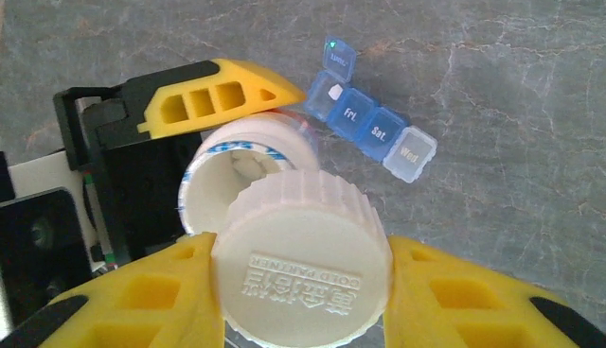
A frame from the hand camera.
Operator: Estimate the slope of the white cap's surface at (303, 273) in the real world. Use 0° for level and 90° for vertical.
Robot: 25 degrees
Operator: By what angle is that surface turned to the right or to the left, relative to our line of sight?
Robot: 2 degrees left
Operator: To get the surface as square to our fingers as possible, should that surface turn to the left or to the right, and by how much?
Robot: turn it 1 degree right
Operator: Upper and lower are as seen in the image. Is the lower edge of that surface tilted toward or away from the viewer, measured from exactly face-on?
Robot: away
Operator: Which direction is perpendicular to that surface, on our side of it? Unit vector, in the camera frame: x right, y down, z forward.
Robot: [-0.02, 0.40, -0.92]
